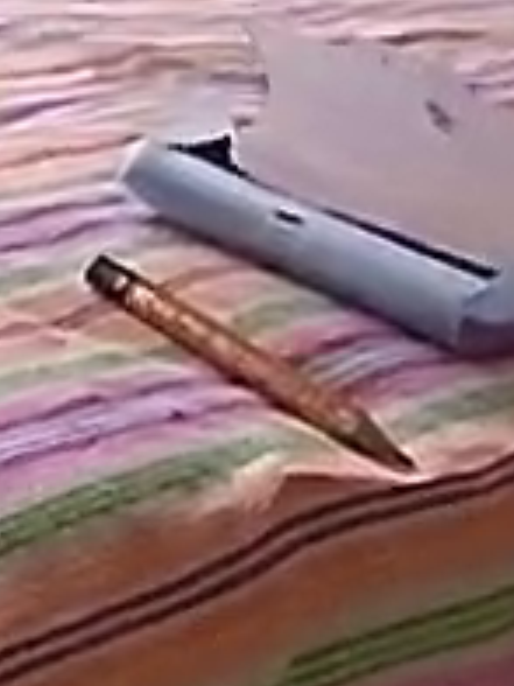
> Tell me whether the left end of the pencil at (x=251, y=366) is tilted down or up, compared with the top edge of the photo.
up
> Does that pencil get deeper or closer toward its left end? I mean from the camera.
deeper
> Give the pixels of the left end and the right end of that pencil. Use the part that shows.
(x=86, y=269) and (x=415, y=465)
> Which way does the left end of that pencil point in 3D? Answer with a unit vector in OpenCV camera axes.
x=-0.60, y=-0.35, z=0.72
